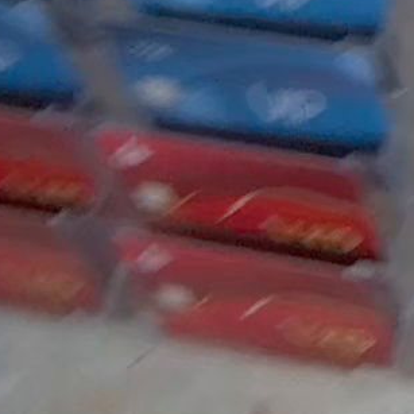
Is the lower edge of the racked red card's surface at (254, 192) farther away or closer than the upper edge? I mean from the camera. Farther away
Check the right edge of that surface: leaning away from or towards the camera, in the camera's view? Towards
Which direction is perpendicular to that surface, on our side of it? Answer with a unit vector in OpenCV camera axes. x=-0.52, y=0.70, z=-0.49
